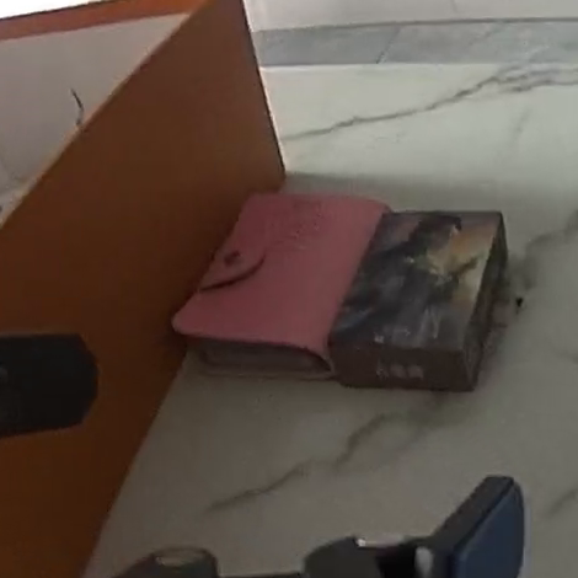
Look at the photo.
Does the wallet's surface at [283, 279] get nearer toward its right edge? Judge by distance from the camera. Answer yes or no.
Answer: yes
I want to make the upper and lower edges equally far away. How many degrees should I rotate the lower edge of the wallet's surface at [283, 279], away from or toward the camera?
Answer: turn it away from the camera by 52°
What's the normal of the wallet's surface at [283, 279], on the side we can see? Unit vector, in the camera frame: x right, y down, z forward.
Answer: (-0.22, -0.77, -0.61)
